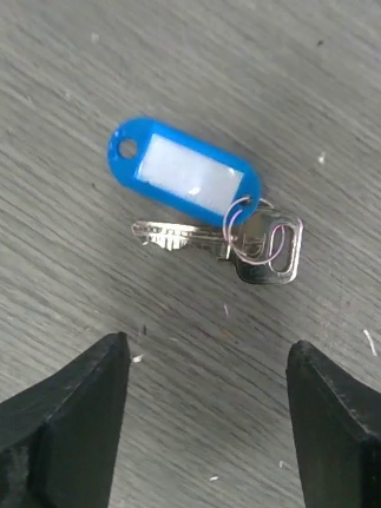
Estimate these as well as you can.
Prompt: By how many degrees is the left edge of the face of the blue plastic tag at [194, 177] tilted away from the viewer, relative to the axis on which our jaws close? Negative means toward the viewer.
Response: -1

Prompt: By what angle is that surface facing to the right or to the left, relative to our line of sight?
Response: 1 degree left

